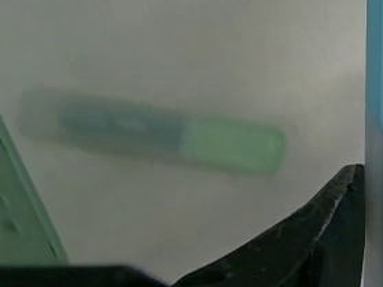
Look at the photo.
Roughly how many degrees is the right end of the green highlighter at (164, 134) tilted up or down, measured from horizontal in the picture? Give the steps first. Ends: right (285, 155); left (19, 108)
Result: down by 10°
